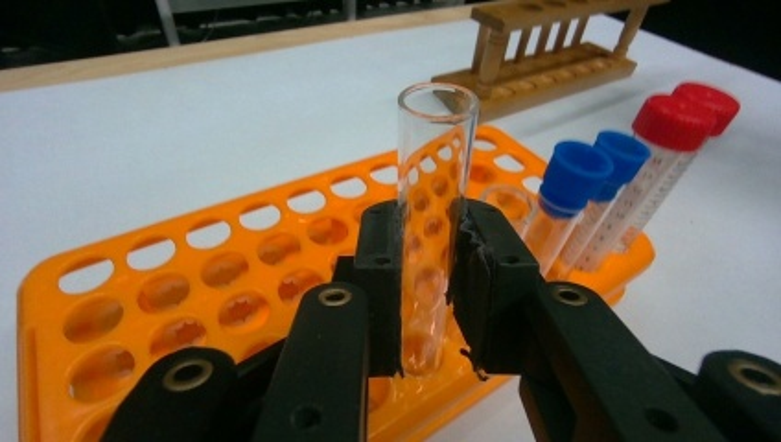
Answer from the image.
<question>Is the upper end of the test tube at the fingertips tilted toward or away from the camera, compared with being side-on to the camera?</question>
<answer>Toward the camera</answer>
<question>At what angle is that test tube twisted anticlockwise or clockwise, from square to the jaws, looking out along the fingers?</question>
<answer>0 deg</answer>
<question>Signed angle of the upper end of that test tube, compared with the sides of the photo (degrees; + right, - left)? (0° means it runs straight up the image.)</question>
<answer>3</answer>
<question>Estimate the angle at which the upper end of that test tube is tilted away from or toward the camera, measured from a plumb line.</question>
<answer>16 deg away from the camera</answer>
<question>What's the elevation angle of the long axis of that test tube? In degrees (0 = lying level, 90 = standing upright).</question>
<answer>73 deg</answer>
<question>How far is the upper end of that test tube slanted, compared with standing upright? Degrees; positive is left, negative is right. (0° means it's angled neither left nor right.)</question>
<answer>8</answer>
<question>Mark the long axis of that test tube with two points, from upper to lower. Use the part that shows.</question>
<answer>column 436, row 83 and column 419, row 375</answer>
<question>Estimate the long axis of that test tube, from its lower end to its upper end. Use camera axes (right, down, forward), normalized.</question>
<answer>[0.01, -0.88, -0.47]</answer>
